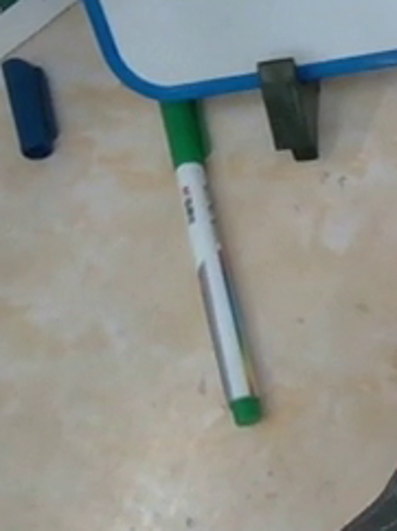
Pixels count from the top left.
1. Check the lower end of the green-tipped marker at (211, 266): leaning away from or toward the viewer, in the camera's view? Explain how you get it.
Ends: lower (246, 425); upper (175, 102)
Axis, upper to lower (right, down, forward): x=0.18, y=0.88, z=-0.44
Result: Toward the viewer
